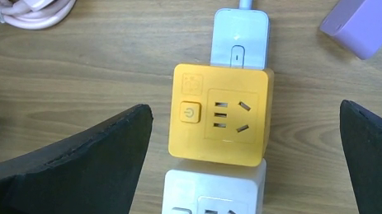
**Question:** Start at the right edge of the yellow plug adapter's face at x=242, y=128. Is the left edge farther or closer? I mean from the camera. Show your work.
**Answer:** Normal (right, down, forward): [-0.29, 0.13, -0.95]
Result: Farther

